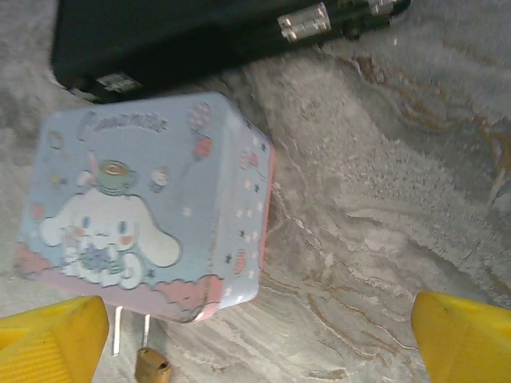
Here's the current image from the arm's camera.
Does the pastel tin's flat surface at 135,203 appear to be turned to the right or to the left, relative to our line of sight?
left

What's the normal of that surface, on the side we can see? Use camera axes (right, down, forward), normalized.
[-0.42, -0.16, -0.89]

